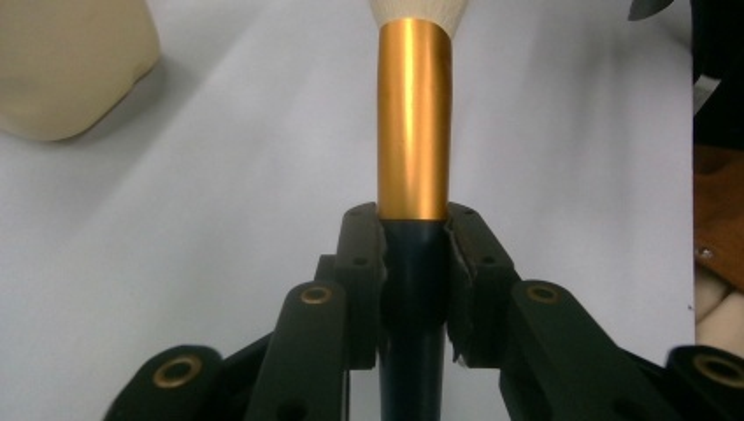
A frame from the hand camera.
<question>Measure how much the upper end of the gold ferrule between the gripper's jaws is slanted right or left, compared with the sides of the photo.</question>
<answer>left by 1 degree</answer>
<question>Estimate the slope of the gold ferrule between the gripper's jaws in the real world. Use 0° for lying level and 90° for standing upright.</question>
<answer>31 degrees</answer>
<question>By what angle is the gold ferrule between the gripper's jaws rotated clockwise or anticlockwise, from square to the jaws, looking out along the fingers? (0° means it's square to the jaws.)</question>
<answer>anticlockwise by 1 degree</answer>
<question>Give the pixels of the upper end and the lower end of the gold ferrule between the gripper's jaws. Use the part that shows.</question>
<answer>(x=413, y=19) and (x=415, y=220)</answer>
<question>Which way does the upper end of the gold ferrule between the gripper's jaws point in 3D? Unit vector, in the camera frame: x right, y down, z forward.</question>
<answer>(-0.02, -1.00, -0.07)</answer>
